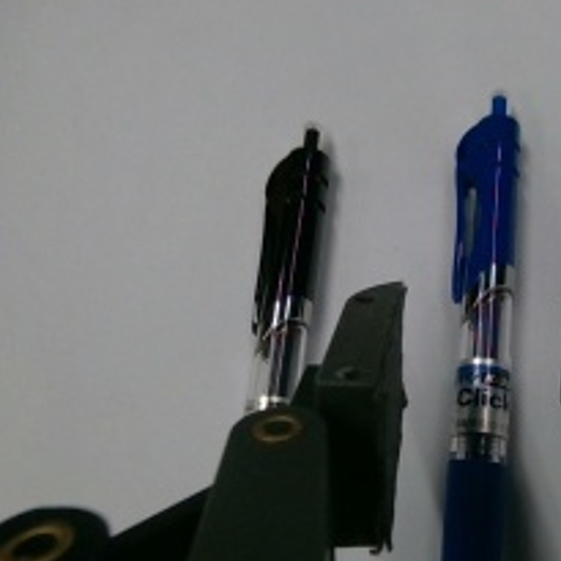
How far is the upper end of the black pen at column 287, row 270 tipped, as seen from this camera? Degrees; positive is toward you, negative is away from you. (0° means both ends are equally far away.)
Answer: -27
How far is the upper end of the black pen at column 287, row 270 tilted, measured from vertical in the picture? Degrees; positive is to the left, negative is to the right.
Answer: -7
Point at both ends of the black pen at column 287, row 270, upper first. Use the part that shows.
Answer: column 305, row 127 and column 270, row 413
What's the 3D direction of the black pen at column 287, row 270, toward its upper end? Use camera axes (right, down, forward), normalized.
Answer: x=0.11, y=-0.91, z=0.41
